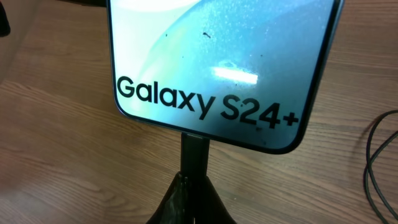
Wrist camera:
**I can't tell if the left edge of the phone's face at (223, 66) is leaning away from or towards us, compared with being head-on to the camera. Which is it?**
Away from us

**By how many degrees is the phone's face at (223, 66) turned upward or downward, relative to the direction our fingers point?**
Upward by 2 degrees

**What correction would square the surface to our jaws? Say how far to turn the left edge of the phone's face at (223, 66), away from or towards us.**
Turn it towards us by 20 degrees

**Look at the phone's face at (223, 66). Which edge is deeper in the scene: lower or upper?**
The lower edge

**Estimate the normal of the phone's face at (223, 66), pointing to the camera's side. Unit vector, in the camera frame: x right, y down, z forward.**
[-0.34, 0.36, -0.87]

